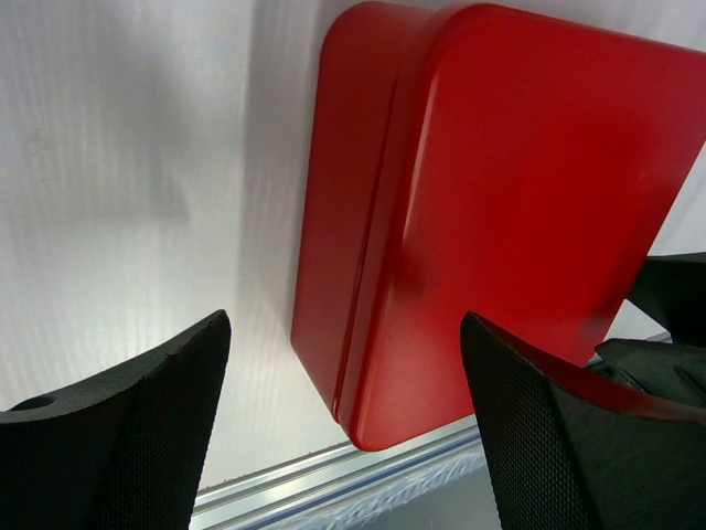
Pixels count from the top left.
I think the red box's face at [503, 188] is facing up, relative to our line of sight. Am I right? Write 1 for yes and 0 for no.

0

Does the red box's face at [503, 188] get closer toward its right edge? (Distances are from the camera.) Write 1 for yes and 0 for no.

0

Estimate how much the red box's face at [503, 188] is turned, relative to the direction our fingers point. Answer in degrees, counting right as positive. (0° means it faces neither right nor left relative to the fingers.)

29

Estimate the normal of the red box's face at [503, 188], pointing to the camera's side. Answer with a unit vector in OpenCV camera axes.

x=0.48, y=0.48, z=-0.73

